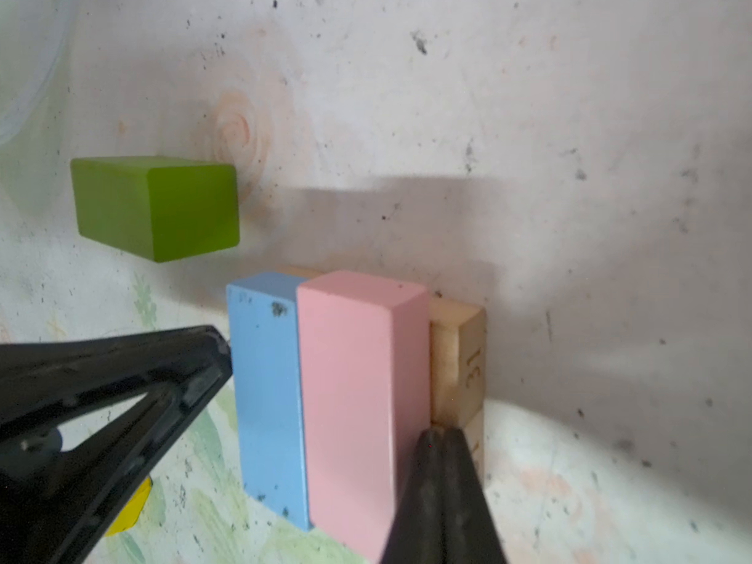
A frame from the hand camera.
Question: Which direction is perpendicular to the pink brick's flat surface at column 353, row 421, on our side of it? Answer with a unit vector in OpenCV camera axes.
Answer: [-0.62, 0.25, -0.75]

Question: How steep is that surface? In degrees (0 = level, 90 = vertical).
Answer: 2°

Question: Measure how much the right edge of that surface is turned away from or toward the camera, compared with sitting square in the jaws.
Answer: 30° toward

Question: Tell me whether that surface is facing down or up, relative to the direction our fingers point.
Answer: up

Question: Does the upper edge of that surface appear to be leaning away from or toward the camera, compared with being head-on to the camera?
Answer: toward

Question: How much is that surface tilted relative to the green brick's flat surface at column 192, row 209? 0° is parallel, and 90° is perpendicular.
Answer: 87°

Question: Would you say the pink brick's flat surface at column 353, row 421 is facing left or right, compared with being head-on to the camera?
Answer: left

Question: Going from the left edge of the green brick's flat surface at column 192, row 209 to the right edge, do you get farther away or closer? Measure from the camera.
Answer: farther away

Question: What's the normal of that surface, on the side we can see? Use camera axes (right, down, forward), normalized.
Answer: [0.76, 0.20, -0.62]

